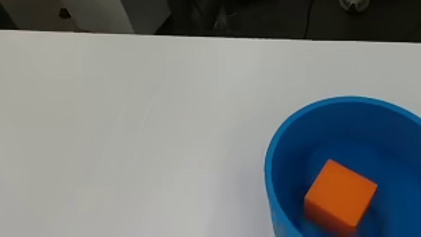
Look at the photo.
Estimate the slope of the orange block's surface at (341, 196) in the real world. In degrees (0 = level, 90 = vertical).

1°.

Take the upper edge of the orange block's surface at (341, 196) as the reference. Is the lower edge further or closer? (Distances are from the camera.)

Closer.

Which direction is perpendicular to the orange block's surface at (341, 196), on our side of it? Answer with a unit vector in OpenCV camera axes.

(-0.17, -0.52, -0.84)

